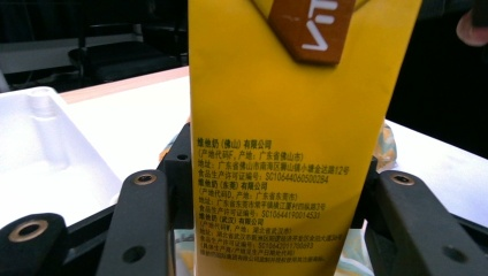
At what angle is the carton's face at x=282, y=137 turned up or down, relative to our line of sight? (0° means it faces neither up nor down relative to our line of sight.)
Down by 23 degrees
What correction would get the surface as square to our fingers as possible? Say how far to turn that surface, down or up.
Turn it up by 5 degrees
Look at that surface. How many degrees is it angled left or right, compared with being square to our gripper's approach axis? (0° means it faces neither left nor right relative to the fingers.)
Left by 1 degree
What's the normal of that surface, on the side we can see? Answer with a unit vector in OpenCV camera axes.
(-0.01, 0.39, -0.92)
